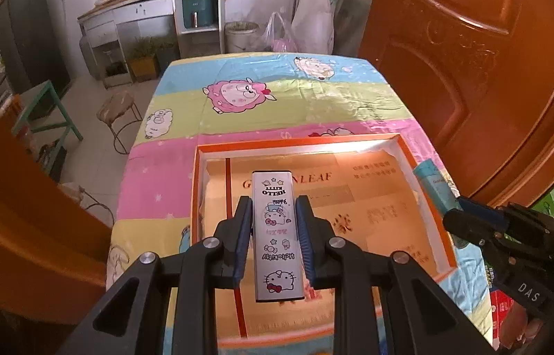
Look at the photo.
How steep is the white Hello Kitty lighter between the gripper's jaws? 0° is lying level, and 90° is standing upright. 5°
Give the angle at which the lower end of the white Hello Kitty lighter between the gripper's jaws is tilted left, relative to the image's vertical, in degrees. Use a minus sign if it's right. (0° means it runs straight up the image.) -5
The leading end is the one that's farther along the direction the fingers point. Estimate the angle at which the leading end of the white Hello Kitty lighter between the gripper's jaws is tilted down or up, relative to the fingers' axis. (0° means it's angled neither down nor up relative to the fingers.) 39° up
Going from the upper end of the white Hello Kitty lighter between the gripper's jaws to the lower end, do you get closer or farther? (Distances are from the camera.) Closer
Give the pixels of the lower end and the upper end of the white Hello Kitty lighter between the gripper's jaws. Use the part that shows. <281, 302> and <269, 170>
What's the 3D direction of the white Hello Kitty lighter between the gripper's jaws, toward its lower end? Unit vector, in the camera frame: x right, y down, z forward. x=0.09, y=0.88, z=-0.46
